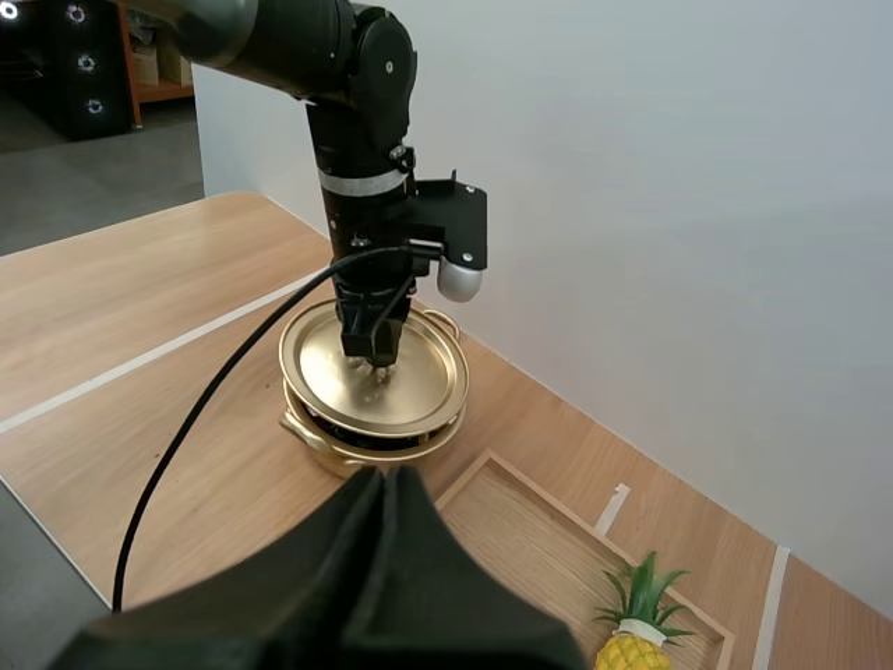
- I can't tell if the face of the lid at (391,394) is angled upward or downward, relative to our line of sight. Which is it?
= Upward.
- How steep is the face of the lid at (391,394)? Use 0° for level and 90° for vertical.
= 4°.
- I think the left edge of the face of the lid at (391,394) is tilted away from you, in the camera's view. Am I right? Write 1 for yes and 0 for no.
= 0
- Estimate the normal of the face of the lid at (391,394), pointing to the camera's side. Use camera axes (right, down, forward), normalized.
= (0.30, -0.72, -0.63)
